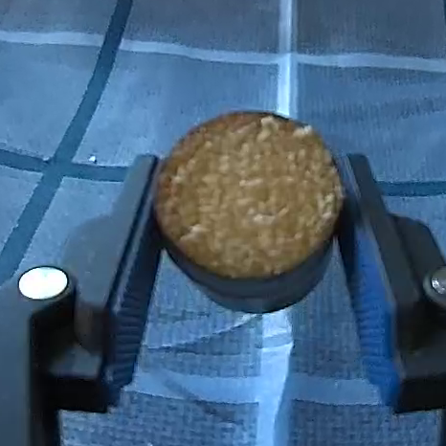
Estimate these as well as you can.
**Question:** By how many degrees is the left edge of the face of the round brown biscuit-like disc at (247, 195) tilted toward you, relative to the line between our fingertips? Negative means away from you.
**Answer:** -4

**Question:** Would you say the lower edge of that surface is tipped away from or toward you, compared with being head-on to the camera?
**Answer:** toward

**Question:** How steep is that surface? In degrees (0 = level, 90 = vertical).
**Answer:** 25 deg

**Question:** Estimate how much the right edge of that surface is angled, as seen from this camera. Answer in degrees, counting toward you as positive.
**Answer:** 4

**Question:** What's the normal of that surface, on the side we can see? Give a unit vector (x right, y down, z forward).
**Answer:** (-0.10, -0.35, -0.93)

